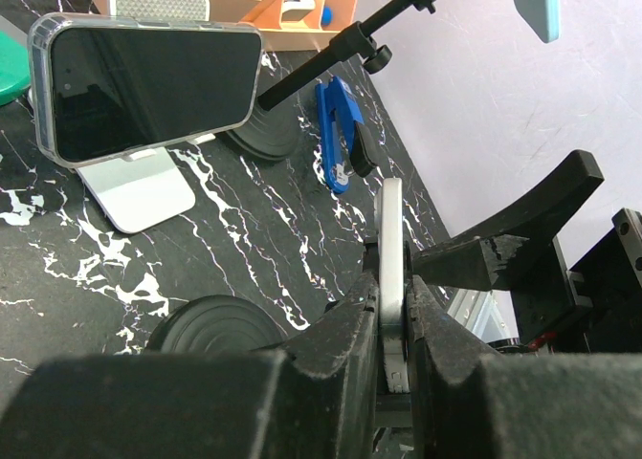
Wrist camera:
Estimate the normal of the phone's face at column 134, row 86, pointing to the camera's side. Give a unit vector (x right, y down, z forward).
(0.82, 0.47, -0.31)

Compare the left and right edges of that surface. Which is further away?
right

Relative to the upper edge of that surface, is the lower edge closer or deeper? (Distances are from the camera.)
deeper

